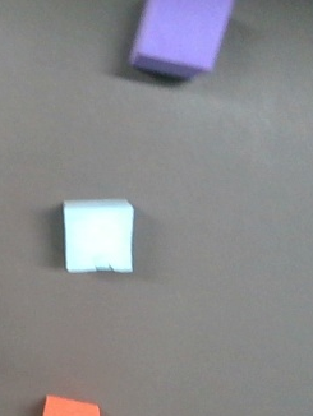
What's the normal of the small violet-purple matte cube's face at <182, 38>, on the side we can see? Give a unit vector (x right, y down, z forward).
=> (0.17, 0.13, -0.98)
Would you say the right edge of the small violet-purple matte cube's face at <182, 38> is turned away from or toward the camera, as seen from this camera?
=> away
